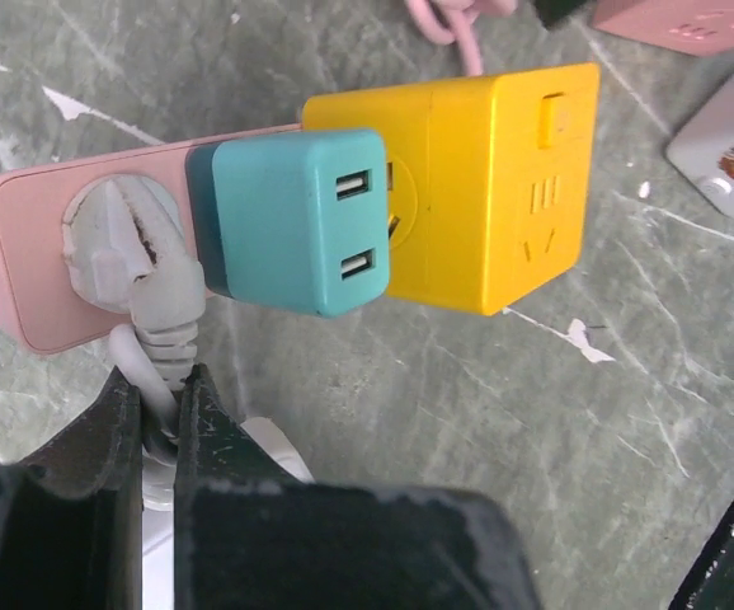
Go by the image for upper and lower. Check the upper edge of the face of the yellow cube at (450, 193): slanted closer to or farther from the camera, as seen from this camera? closer
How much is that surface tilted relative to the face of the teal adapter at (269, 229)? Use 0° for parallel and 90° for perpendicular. 3 degrees
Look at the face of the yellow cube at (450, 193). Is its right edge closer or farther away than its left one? closer
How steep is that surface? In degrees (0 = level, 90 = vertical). 53 degrees
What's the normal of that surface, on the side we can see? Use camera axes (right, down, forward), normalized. (-0.53, 0.29, -0.80)
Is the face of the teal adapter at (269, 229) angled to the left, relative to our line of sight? yes
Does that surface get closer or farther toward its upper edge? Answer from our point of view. closer
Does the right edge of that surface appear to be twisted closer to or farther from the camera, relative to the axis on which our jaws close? closer
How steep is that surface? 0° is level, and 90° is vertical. 50 degrees
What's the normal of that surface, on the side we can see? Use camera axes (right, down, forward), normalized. (-0.49, 0.28, -0.82)
